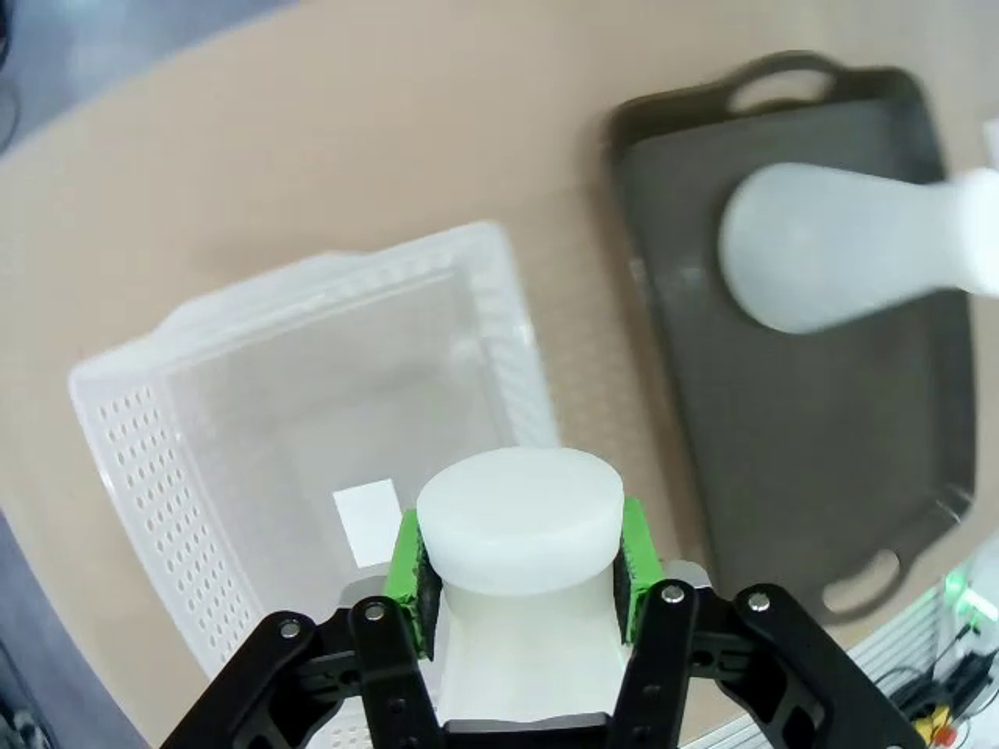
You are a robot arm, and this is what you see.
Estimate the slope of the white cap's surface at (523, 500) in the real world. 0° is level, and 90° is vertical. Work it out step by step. Normal (right, down, forward): x=-0.11, y=-0.92, z=-0.39
Up: x=0.14, y=0.16, z=-0.98
Result: 77°.
